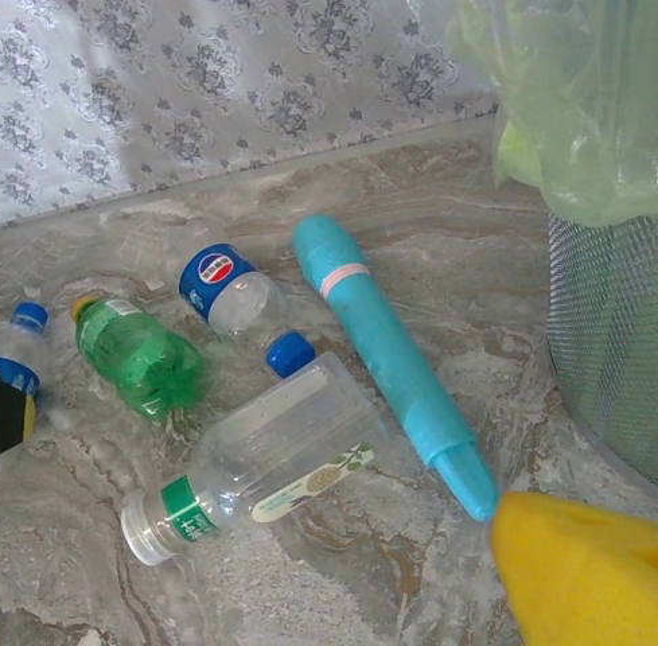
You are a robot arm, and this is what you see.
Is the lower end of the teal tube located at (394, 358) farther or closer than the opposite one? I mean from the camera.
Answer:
closer
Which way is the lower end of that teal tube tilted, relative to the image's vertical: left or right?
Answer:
right
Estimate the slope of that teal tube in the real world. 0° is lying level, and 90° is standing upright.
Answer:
4 deg
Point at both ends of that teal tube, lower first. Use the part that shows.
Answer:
(490, 519) and (309, 216)
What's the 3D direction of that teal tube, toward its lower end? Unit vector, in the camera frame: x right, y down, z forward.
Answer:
x=0.39, y=0.75, z=-0.54
